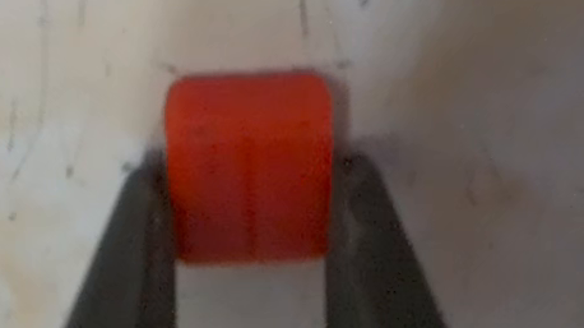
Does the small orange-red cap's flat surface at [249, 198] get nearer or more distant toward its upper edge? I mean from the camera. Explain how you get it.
Normal (right, down, forward): x=0.07, y=0.68, z=-0.73
Result: nearer
